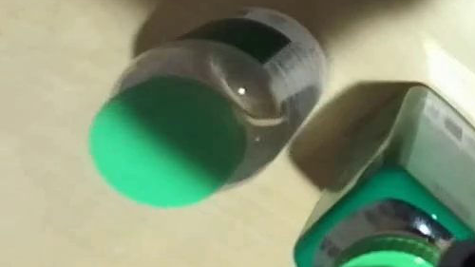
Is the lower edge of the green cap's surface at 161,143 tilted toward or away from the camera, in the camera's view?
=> Away from the camera.
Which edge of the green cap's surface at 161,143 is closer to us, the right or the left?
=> The right edge.
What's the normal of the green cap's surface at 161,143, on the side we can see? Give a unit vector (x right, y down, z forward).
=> x=-0.23, y=0.33, z=-0.92
